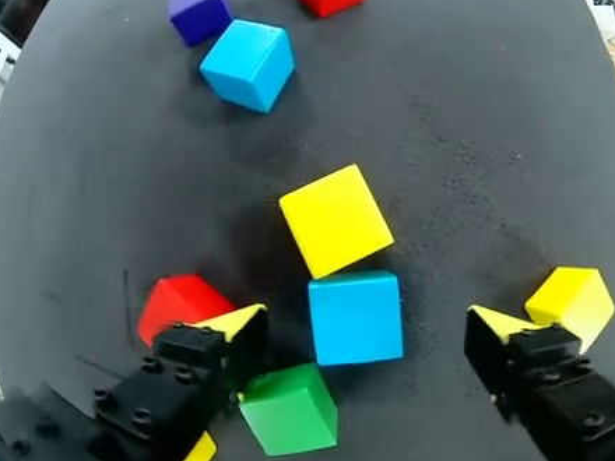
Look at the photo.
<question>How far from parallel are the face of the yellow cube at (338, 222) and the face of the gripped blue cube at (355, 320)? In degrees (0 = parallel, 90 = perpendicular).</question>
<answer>2 degrees</answer>
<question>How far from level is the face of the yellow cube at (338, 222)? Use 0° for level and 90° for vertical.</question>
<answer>1 degree</answer>
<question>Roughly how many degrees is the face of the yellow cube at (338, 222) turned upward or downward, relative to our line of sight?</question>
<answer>upward by 3 degrees</answer>
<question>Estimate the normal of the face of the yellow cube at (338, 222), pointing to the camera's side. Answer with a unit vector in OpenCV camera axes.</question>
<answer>(-0.13, -0.03, -0.99)</answer>
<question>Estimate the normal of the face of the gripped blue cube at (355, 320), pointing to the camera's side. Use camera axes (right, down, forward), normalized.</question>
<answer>(-0.11, -0.03, -0.99)</answer>
